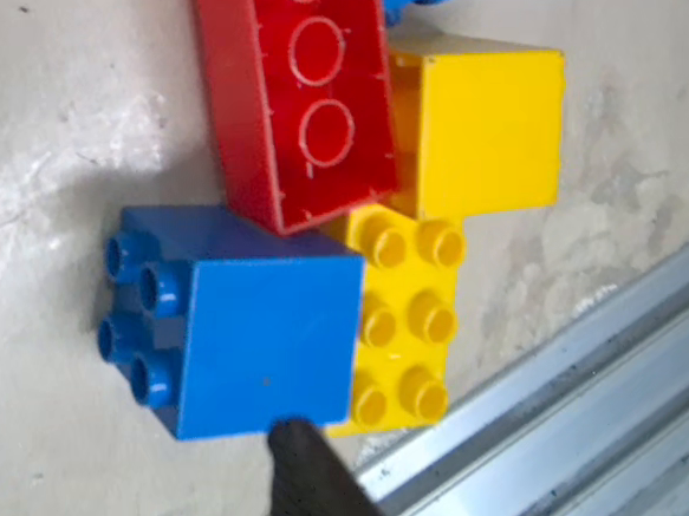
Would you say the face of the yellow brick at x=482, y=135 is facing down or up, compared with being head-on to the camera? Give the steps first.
Normal (right, down, forward): [0.59, 0.30, -0.74]
Result: Down.
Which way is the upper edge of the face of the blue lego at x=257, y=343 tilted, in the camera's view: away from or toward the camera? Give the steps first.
Normal (right, down, forward): [0.61, 0.30, -0.73]
Result: Toward.
